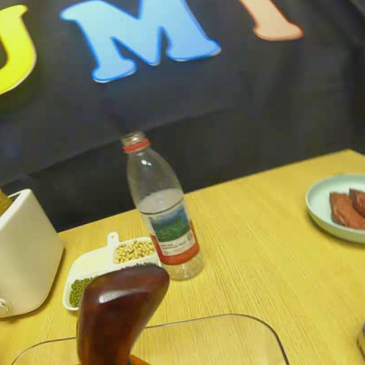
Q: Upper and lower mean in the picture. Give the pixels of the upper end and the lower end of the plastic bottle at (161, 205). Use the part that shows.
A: (132, 132) and (185, 278)
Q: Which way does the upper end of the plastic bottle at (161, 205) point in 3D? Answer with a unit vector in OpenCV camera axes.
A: (-0.27, -0.93, -0.23)
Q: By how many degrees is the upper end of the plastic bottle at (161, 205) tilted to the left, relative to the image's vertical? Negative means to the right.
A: 20
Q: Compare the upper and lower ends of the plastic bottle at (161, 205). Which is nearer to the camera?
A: The upper end.
